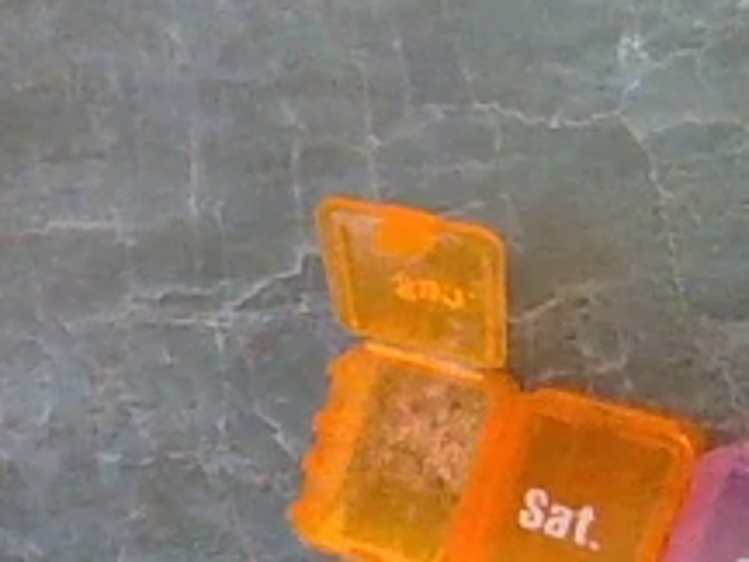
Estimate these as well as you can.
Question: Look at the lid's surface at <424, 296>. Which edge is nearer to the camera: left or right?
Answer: The right edge.

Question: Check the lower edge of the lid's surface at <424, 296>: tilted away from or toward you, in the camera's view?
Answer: Away from me.

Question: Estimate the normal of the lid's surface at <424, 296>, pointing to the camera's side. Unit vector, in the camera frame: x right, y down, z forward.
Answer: x=-0.36, y=0.79, z=-0.49

